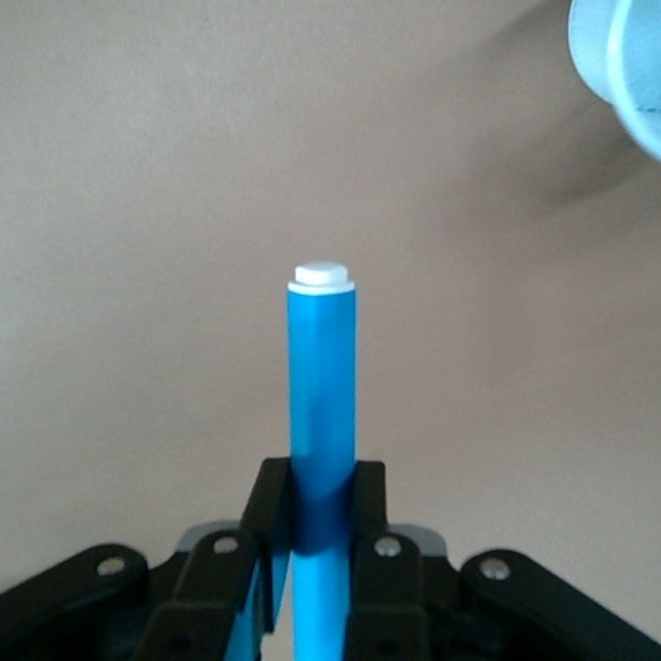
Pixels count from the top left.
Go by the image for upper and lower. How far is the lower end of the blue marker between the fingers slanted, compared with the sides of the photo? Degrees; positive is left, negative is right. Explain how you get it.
Ends: lower (319,660); upper (325,261)
Result: 1
